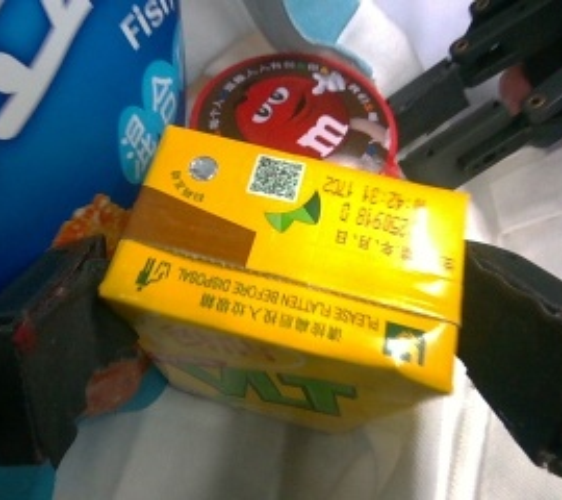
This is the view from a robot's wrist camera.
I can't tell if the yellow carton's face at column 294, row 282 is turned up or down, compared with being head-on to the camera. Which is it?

Up

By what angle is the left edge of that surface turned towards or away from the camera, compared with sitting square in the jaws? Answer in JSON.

{"direction": "away", "degrees": 1}

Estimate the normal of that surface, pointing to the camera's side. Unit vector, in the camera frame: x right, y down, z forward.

[0.08, -0.39, -0.92]

